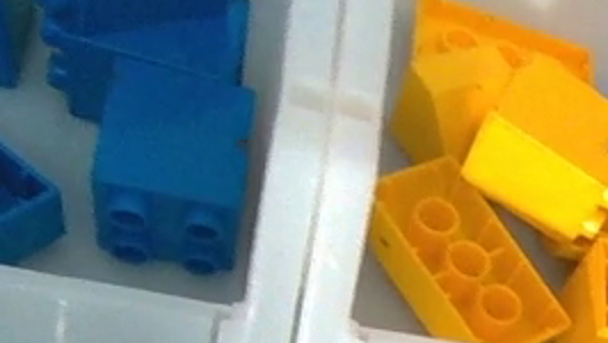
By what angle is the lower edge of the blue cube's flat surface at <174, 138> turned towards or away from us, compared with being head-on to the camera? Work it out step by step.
Normal (right, down, forward): (0.10, -0.58, -0.81)
Result: towards by 37°

